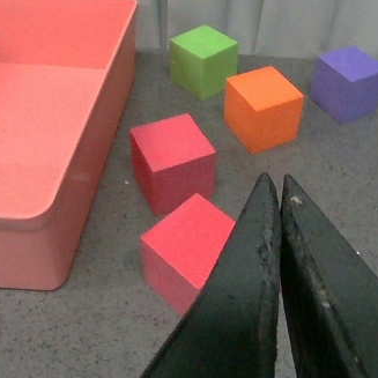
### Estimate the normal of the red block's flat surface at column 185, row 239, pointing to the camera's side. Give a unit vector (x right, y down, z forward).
x=0.02, y=-0.67, z=-0.74

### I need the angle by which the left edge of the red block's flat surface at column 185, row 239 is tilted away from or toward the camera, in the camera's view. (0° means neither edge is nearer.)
Toward by 1°

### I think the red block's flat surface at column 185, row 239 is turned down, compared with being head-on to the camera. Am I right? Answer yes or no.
No

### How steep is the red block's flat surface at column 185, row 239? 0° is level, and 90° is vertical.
1°

